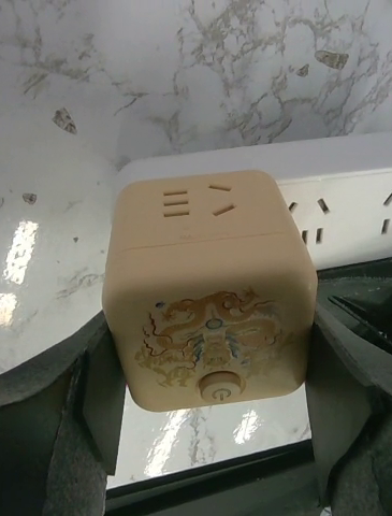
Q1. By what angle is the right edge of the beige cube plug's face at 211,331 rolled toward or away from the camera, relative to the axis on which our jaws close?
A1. Away by 8 deg.

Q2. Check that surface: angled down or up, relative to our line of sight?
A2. Down.

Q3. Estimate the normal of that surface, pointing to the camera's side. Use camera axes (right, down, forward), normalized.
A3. [0.08, 0.56, -0.83]

